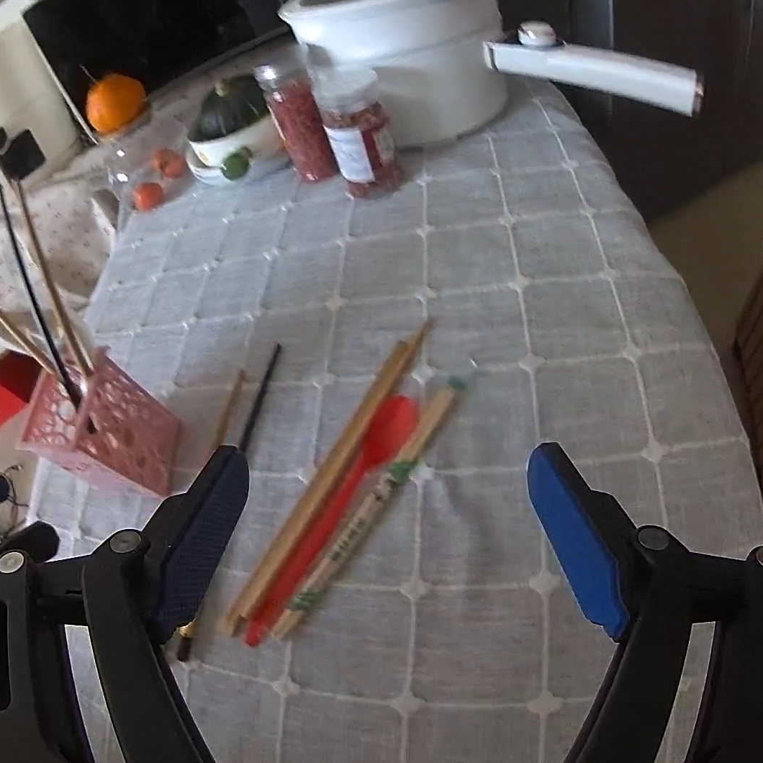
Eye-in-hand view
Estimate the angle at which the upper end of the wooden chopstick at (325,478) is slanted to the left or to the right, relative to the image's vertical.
32 degrees right
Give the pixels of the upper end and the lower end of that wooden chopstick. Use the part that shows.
(424,319) and (226,633)
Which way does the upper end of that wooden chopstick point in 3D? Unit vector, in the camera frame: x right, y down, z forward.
x=0.50, y=-0.80, z=0.34
